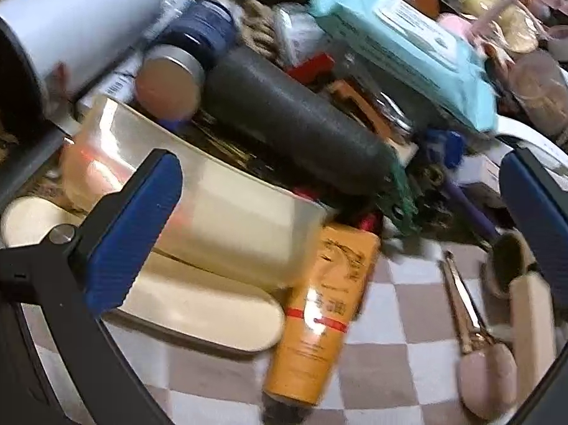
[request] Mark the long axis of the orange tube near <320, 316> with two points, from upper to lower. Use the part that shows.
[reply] <358, 227> and <279, 400>
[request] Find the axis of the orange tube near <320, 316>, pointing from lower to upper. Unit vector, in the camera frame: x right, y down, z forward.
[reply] x=0.43, y=-0.72, z=0.54
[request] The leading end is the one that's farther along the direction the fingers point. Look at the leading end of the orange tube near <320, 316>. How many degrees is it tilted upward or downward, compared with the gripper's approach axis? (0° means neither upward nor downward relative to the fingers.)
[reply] 11 degrees upward.
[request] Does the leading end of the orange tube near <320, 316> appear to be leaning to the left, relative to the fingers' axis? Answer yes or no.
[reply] No.
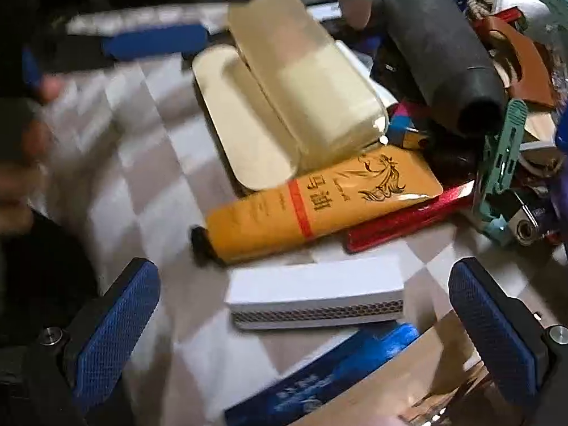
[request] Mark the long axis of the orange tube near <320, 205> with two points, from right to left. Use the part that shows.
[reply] <432, 160> and <206, 246>
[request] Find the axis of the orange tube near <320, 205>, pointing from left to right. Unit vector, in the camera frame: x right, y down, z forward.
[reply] x=0.93, y=-0.35, z=-0.06
